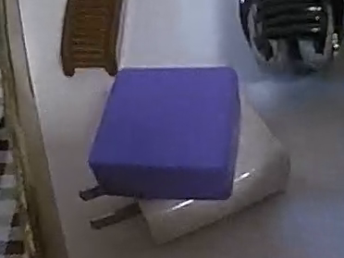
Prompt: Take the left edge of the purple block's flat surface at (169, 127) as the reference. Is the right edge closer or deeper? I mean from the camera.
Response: Closer

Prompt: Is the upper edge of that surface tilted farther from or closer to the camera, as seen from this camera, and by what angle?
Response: Farther by 37°

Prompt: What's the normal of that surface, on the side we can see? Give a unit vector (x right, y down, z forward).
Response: x=-0.13, y=-0.59, z=-0.80

